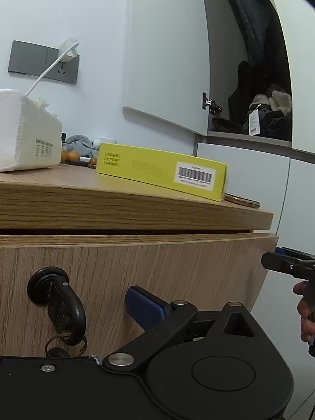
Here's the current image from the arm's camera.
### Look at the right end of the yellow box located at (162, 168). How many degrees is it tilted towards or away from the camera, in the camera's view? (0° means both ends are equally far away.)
22° towards the camera

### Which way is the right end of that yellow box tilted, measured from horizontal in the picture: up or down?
Down

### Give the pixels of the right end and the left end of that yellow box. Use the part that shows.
(225, 185) and (98, 155)

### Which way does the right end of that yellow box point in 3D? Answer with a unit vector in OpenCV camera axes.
x=0.90, y=0.27, z=-0.33

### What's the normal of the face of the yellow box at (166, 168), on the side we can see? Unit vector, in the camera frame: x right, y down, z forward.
x=-0.35, y=0.04, z=-0.93

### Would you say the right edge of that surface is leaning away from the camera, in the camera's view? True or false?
False

